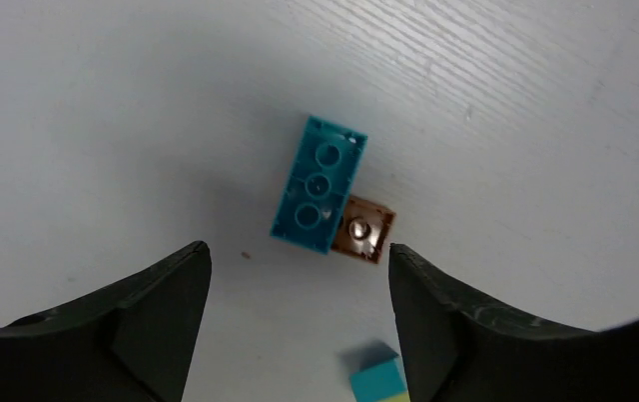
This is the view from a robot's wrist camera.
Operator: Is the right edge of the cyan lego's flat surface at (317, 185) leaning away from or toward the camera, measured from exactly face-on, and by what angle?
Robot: away by 3 degrees
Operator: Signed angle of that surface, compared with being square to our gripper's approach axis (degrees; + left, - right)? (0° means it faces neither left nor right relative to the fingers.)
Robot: -4
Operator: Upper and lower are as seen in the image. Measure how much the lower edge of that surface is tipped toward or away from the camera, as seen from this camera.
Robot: away by 2 degrees
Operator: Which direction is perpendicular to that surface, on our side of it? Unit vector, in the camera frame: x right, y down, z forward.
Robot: (0.06, 0.08, -1.00)
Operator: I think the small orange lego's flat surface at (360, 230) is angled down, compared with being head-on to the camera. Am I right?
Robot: yep
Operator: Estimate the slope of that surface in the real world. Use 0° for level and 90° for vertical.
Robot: 9 degrees
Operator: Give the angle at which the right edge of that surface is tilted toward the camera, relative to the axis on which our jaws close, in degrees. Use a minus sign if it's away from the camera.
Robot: -1
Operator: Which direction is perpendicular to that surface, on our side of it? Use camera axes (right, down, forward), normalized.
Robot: (0.03, 0.19, -0.98)
